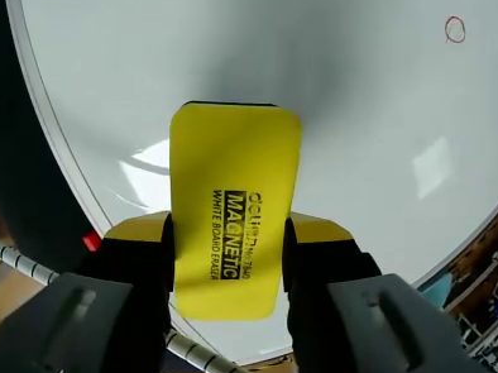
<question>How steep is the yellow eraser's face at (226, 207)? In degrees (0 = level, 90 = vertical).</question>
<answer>4°</answer>
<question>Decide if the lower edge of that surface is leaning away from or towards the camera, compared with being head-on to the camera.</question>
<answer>Away from the camera</answer>
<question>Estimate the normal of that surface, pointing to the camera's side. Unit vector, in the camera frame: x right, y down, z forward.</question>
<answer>(0.09, 0.33, -0.94)</answer>
